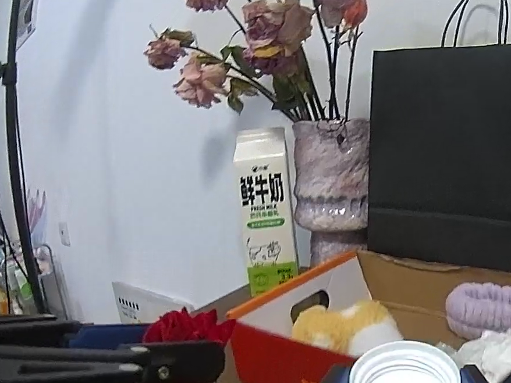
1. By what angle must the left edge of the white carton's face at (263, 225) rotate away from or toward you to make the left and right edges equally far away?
Turn it 7° toward me.
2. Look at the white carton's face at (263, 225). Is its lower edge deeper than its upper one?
Yep.
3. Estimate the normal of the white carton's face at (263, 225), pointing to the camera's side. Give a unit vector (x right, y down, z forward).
(-0.14, 0.13, -0.98)
